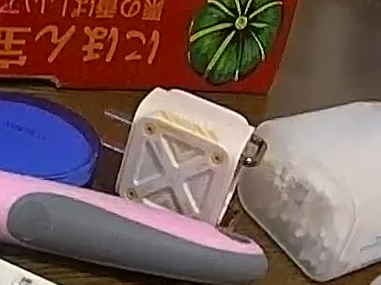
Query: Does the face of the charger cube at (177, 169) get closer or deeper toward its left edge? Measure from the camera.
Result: Deeper.
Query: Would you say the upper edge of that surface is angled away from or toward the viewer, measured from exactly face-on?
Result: Toward the viewer.
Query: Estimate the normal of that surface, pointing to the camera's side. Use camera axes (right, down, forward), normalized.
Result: [-0.27, 0.32, -0.91]
